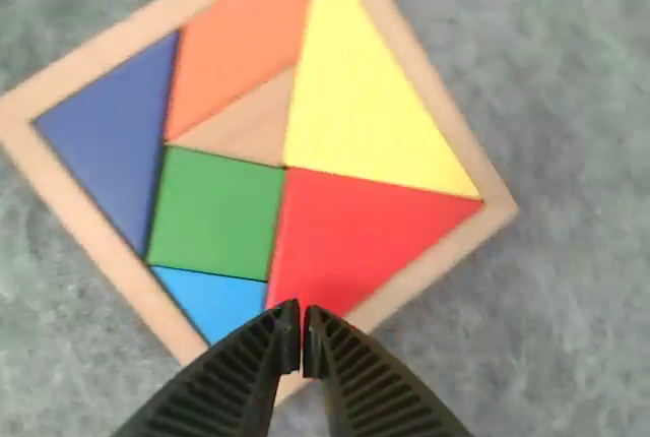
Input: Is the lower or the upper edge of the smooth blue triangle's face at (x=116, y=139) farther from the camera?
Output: upper
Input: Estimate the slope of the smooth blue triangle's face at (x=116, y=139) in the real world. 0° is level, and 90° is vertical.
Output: 1 deg
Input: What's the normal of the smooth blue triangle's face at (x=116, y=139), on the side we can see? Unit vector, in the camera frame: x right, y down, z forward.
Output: x=0.17, y=-0.07, z=-0.98
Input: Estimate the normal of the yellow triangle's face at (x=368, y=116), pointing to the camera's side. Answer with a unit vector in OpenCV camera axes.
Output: x=0.19, y=-0.06, z=-0.98
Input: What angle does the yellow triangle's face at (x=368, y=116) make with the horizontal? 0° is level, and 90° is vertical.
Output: 1 deg
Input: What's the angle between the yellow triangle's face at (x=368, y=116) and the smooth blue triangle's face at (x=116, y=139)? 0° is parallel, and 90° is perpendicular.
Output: 1 deg
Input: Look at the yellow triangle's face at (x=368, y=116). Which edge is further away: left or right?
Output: right
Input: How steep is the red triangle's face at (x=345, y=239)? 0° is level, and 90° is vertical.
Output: 0 deg
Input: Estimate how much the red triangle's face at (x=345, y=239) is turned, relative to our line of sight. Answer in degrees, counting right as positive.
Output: 13
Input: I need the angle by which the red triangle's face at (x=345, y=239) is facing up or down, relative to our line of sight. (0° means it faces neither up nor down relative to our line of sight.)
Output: 0 deg
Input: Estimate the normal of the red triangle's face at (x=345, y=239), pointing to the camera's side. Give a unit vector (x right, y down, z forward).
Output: x=0.18, y=-0.04, z=-0.98
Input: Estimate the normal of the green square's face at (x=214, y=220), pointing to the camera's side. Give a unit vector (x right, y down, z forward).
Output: x=0.15, y=-0.04, z=-0.99
